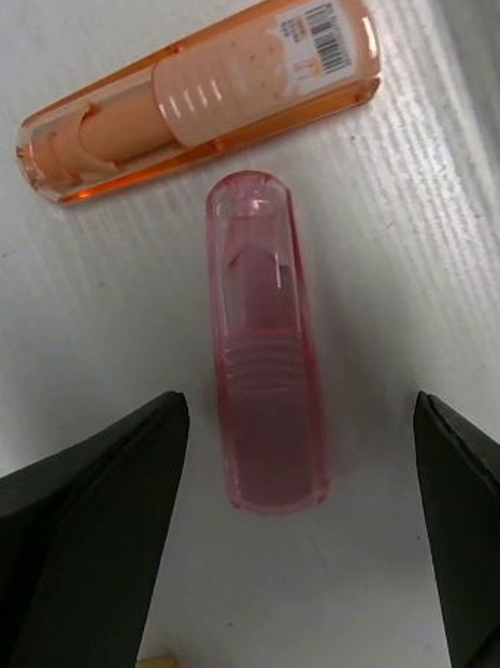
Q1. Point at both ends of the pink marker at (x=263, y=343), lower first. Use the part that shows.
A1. (x=282, y=514) and (x=244, y=171)

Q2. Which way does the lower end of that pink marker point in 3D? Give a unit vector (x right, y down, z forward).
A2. [0.11, 0.98, 0.15]

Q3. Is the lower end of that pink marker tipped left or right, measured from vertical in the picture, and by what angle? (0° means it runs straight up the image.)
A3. 6° right

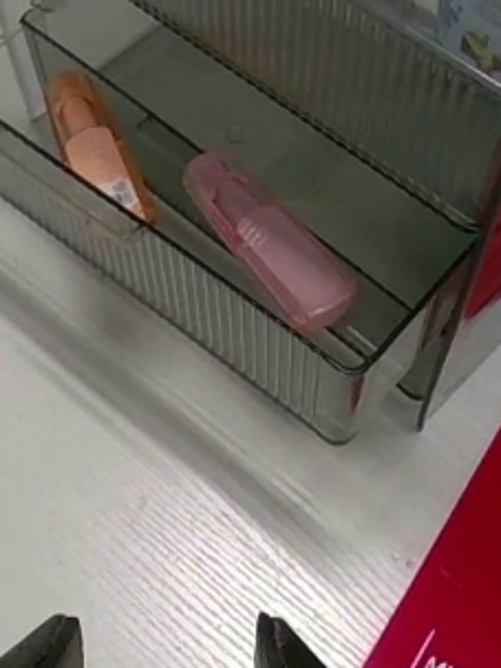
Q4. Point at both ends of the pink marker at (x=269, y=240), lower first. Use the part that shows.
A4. (x=341, y=317) and (x=194, y=161)

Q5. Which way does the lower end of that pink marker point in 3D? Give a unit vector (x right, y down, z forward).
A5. [0.59, 0.66, -0.46]

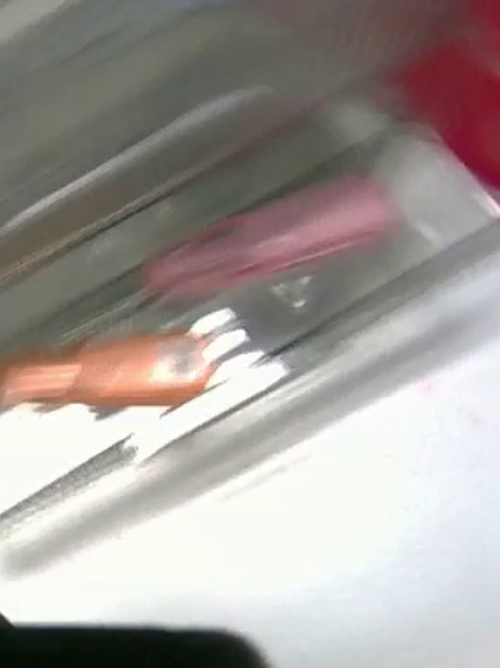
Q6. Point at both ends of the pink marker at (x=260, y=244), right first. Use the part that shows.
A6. (x=395, y=195) and (x=146, y=285)

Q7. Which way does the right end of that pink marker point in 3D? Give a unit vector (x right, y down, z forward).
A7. [0.93, -0.31, 0.21]

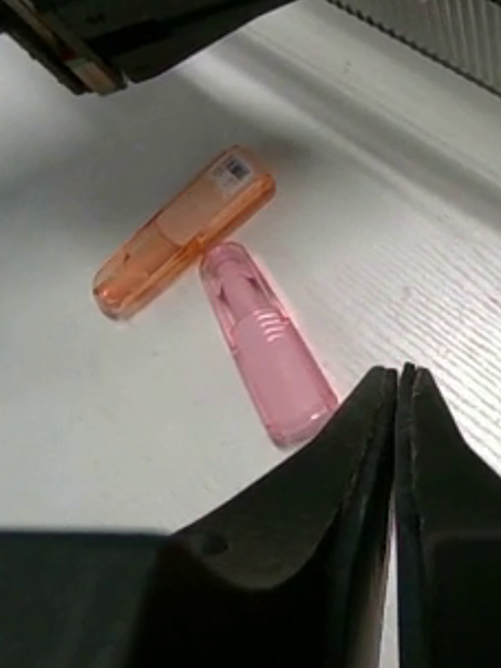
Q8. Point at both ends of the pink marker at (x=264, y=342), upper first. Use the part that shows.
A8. (x=217, y=246) and (x=311, y=438)

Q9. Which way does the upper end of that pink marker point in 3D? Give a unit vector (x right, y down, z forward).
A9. [-0.38, -0.79, 0.49]

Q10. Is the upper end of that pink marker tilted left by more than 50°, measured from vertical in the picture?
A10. no

